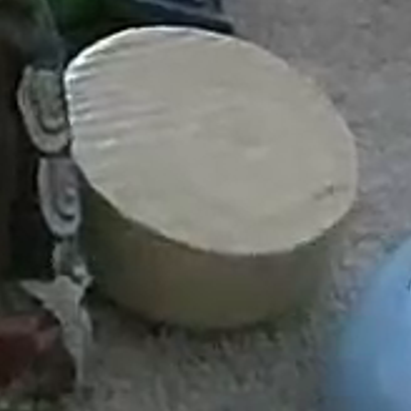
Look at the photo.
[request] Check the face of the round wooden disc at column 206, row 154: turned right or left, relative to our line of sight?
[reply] right
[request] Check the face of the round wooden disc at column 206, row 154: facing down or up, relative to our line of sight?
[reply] up
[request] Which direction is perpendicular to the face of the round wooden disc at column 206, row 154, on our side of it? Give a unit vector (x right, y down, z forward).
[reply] [0.29, -0.65, -0.71]
